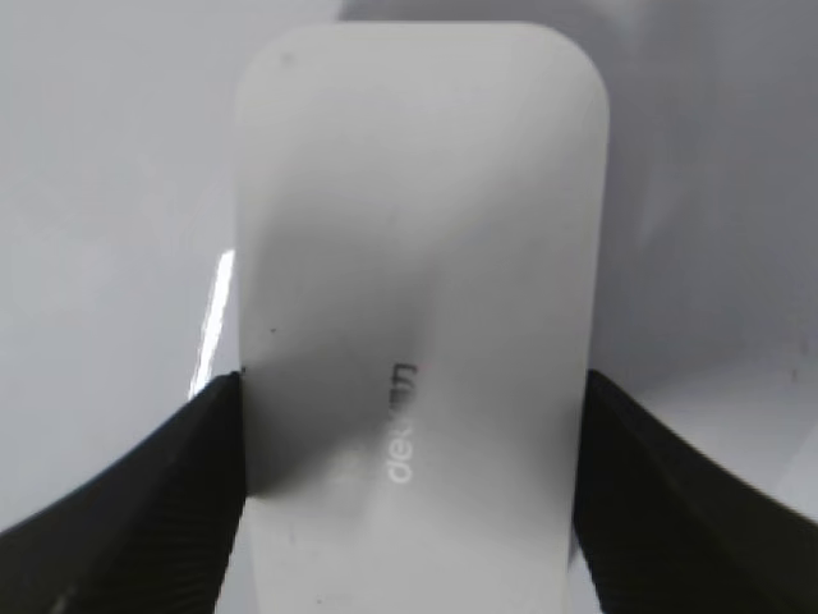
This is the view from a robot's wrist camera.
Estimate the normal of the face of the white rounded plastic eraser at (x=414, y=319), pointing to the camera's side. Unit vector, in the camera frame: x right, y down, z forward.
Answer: [-0.09, 0.25, -0.96]
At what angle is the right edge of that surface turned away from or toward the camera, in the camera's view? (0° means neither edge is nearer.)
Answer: 5° toward
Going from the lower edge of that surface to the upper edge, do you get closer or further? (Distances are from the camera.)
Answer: Closer
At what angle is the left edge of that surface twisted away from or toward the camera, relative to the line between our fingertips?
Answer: 7° away
